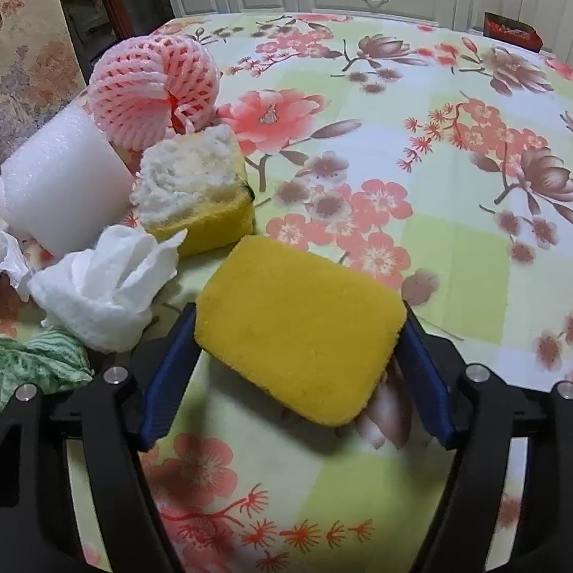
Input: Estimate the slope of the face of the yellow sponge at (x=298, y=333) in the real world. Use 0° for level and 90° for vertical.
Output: 1 degree
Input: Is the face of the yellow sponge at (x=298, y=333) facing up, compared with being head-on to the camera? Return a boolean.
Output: True
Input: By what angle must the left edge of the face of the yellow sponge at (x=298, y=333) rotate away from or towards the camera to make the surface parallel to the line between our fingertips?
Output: Turn it 7 degrees towards the camera
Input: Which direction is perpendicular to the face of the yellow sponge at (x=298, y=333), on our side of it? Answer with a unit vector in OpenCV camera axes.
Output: [-0.15, -0.39, -0.91]
